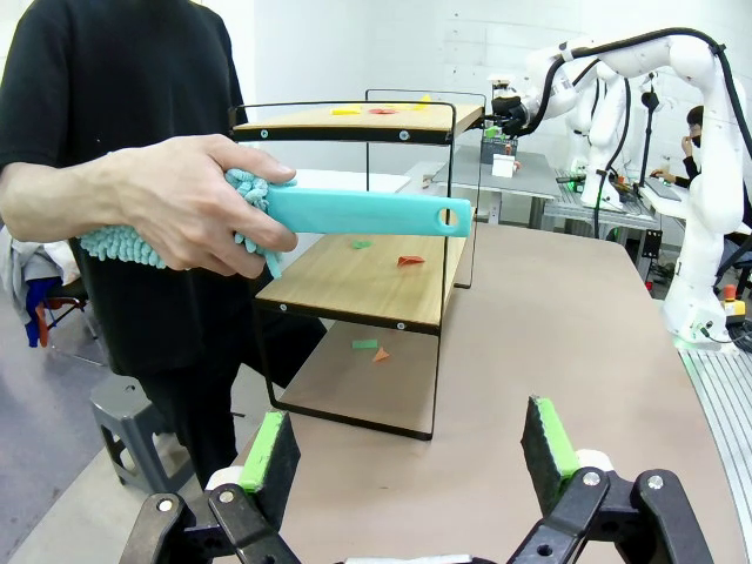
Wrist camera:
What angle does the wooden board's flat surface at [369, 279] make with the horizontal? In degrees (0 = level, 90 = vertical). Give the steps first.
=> Normal (right, down, forward): (-0.01, -0.89, -0.45)
Up: (0.00, -0.89, -0.45)
Result: 0 degrees.
